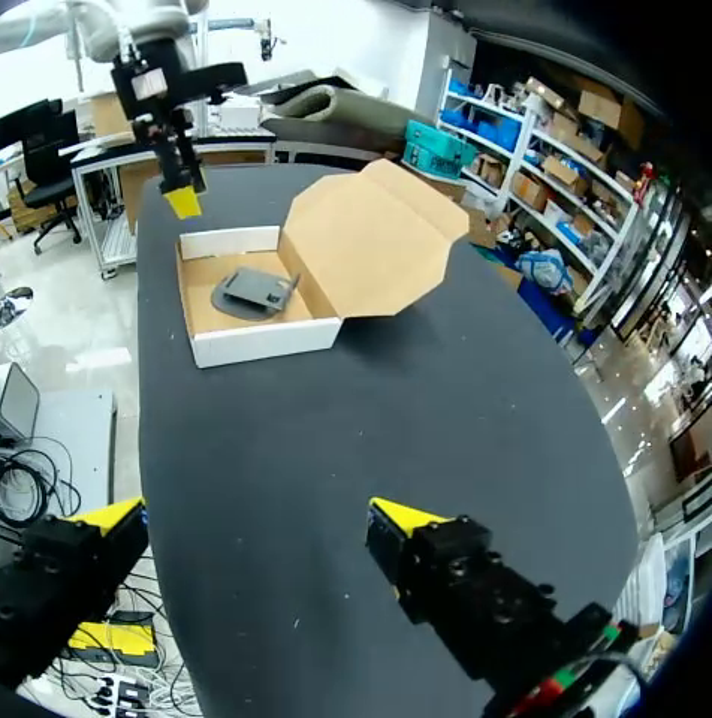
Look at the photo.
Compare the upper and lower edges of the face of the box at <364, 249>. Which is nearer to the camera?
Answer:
Lower.
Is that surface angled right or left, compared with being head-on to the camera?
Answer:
Left.
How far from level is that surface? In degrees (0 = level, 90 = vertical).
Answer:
42°.
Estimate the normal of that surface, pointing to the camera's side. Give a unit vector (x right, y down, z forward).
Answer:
[-0.34, -0.34, -0.88]
